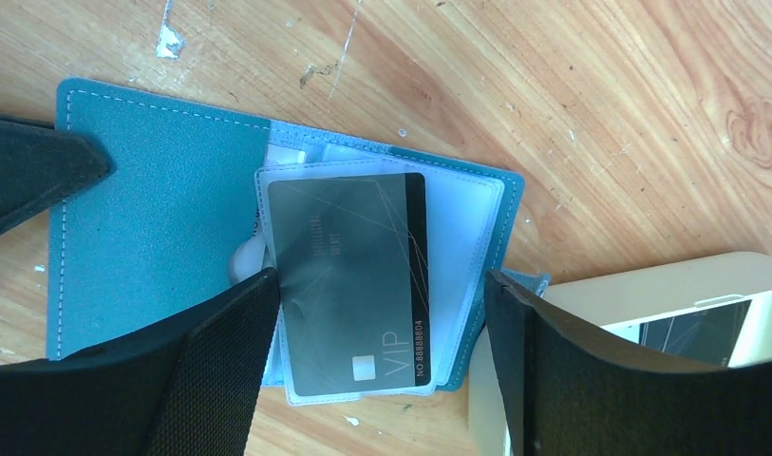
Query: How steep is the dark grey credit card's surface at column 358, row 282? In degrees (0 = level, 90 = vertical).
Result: 7 deg
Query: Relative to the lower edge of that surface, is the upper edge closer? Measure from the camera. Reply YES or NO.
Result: YES
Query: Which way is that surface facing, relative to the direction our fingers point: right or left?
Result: right
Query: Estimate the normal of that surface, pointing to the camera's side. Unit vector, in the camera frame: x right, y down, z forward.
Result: (0.13, 0.27, -0.96)
